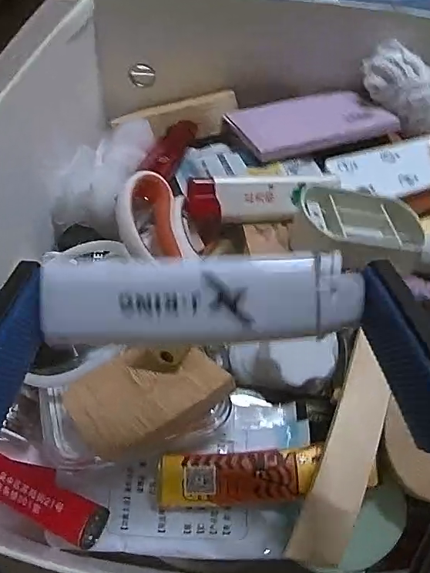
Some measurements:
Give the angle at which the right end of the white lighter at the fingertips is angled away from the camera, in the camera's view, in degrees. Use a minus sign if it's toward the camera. 1
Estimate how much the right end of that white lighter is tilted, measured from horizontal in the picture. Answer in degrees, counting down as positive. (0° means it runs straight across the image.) -3
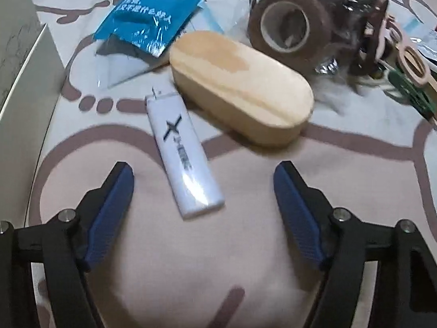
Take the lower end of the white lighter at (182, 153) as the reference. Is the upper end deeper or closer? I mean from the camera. Deeper.
